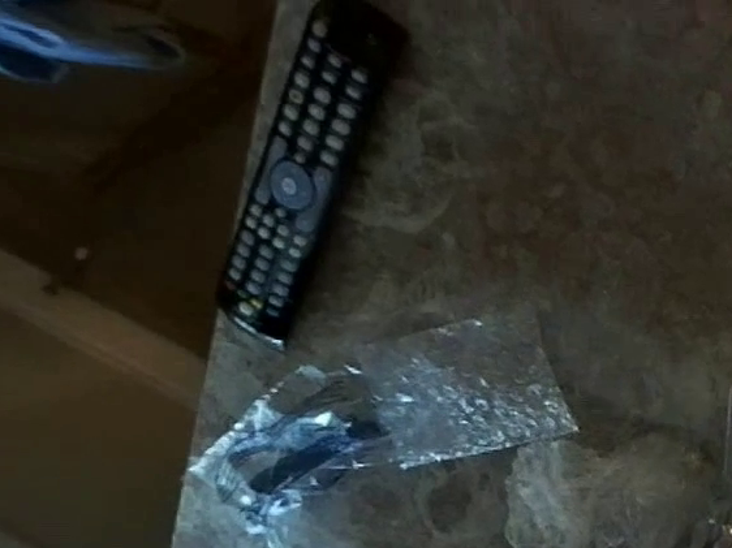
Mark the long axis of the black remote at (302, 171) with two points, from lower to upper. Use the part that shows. (242, 334) and (364, 2)
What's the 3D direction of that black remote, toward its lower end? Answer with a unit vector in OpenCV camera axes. (-0.35, 0.82, 0.46)
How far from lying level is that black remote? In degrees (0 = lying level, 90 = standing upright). 1 degree
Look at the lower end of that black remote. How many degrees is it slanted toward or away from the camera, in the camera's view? away from the camera by 24 degrees
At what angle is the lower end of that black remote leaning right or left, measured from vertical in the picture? left by 20 degrees
